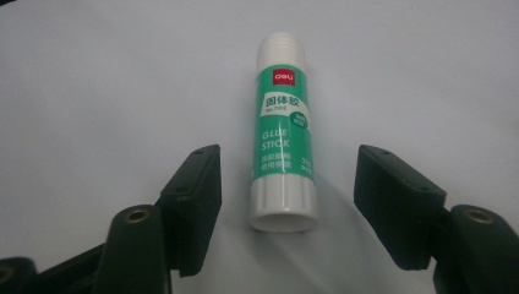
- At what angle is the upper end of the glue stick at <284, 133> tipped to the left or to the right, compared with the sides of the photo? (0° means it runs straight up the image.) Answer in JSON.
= {"direction": "left", "degrees": 1}
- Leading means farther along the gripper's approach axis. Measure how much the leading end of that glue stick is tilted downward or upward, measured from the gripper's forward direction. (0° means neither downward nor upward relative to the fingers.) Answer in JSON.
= {"direction": "up", "degrees": 40}
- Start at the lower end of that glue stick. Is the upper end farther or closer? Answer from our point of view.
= Farther
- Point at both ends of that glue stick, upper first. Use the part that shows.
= <282, 32> and <285, 231>
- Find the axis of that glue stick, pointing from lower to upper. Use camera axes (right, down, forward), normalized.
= (0.04, -0.84, 0.54)
